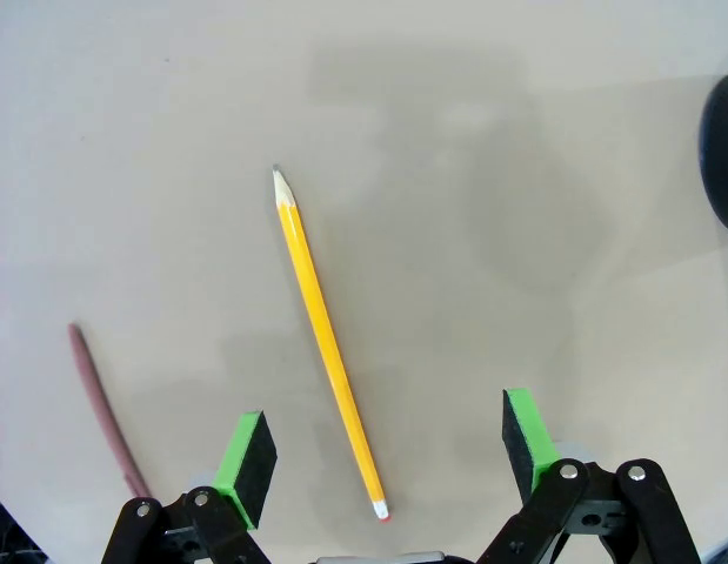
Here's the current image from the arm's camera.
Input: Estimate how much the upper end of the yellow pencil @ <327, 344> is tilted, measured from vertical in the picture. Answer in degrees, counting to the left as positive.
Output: 17
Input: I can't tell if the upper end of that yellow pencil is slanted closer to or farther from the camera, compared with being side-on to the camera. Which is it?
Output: Closer.
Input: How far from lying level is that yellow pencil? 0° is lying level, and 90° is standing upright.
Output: 0°.
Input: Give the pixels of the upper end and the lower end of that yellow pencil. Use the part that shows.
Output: <276, 166> and <386, 520>
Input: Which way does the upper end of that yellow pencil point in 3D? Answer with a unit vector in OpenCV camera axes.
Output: (-0.24, -0.93, -0.28)
